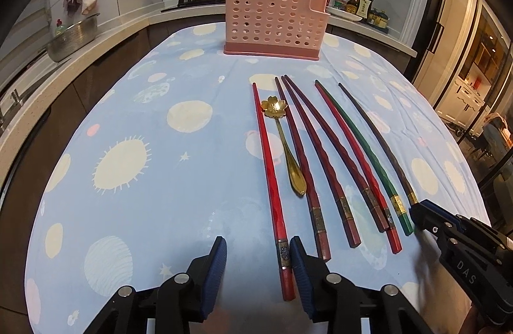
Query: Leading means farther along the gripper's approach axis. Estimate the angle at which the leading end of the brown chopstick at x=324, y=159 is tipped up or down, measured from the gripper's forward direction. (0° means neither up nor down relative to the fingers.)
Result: Up by 43°
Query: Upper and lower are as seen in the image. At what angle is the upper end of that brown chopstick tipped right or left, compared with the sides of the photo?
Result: Left by 24°
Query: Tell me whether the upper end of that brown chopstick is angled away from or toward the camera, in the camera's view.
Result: Away from the camera
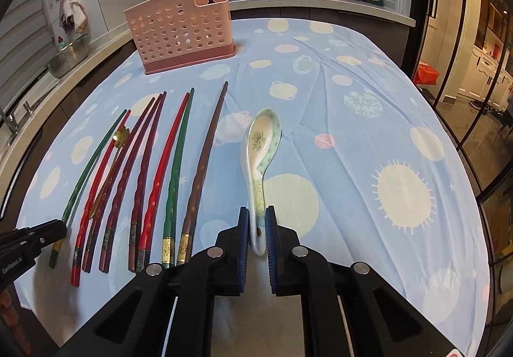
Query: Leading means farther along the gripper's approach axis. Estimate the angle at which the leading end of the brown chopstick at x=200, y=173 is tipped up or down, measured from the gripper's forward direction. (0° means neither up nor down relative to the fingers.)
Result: Up by 37°
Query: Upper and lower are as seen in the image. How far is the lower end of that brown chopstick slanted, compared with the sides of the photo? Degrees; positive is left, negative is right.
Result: 14
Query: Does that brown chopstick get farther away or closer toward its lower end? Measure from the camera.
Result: Closer
